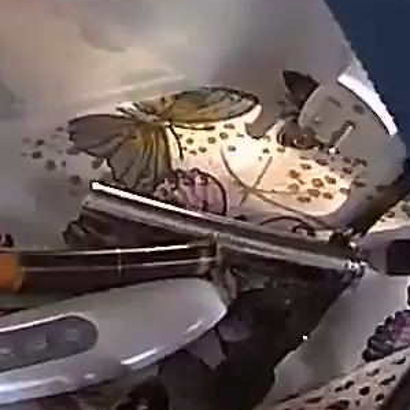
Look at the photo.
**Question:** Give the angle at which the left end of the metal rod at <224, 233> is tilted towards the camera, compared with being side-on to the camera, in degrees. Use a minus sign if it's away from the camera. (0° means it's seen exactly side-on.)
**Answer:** 6

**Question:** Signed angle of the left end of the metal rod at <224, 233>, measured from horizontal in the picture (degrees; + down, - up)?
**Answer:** -14

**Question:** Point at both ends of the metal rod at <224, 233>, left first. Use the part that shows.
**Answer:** <86, 192> and <365, 263>

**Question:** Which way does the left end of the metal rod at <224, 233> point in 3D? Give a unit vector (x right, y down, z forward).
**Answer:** x=-0.95, y=-0.31, z=-0.06

